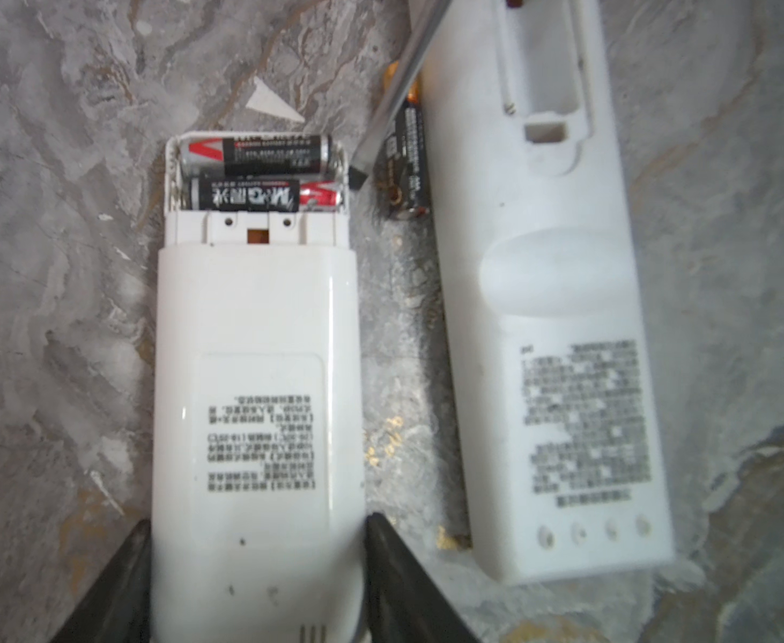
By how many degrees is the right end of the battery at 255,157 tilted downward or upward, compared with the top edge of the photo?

up by 3°

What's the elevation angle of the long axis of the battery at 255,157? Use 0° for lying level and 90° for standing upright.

2°

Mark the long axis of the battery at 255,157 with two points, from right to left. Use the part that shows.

330,153 and 180,160

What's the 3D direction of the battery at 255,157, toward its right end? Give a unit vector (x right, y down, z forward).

(0.94, -0.04, 0.35)

